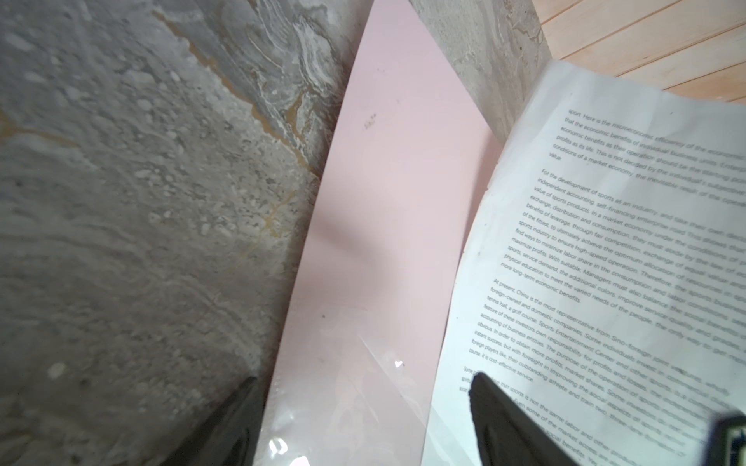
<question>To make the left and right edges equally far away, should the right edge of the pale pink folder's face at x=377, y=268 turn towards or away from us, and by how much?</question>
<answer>turn it towards us by 42°</answer>
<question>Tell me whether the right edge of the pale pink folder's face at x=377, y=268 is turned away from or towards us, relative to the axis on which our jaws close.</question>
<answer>away</answer>
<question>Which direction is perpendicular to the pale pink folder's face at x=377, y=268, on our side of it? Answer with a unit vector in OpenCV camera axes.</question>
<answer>x=0.66, y=-0.03, z=-0.75</answer>
